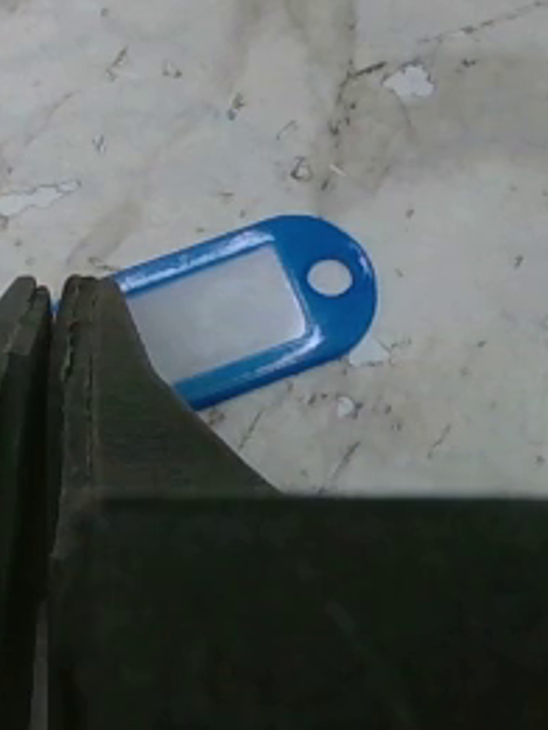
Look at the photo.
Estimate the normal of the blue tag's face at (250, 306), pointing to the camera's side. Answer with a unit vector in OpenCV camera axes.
[0.04, -0.32, -0.95]
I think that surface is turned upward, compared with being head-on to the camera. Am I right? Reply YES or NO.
YES
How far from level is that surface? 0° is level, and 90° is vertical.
1 deg
